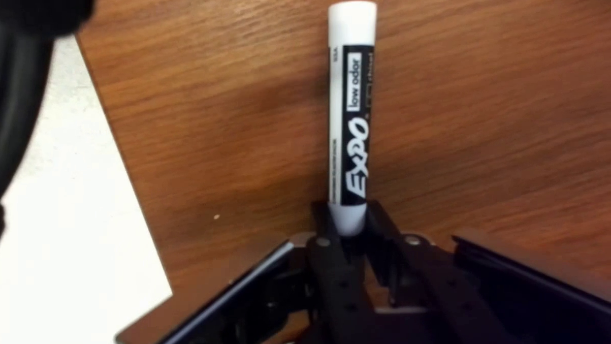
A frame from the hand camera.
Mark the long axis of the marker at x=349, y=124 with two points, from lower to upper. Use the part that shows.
x=346, y=236 and x=353, y=0
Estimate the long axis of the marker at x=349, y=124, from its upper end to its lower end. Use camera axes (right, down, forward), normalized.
(0.00, 0.98, 0.21)
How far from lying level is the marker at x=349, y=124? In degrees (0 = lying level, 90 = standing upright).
1 degree
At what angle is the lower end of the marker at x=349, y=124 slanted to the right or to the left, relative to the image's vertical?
2 degrees to the left
